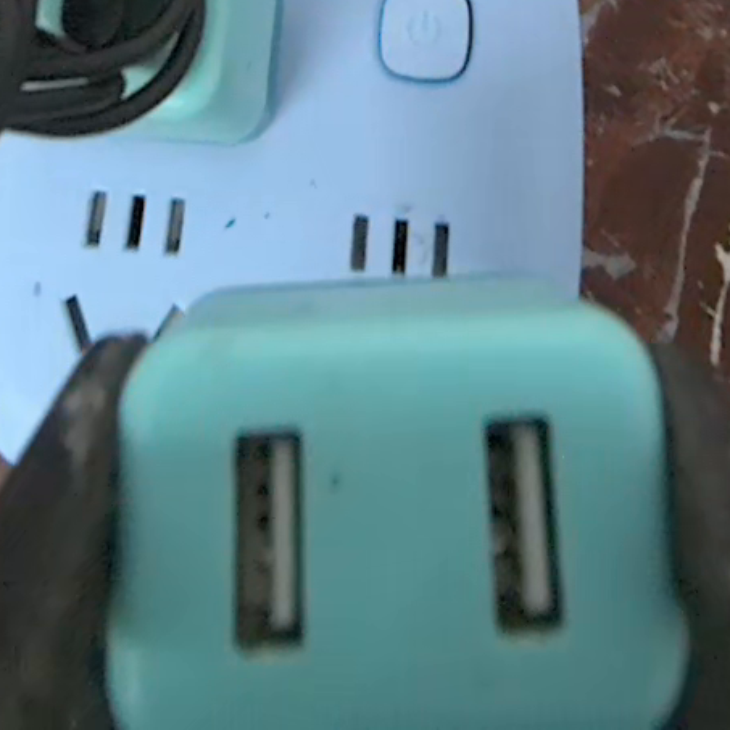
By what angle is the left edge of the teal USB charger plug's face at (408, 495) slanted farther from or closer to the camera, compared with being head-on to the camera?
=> 3° closer
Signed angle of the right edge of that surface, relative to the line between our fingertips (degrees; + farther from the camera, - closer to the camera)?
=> 1
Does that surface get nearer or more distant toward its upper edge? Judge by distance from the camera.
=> nearer
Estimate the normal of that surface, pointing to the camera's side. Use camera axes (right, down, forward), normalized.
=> [0.02, 0.10, -0.99]
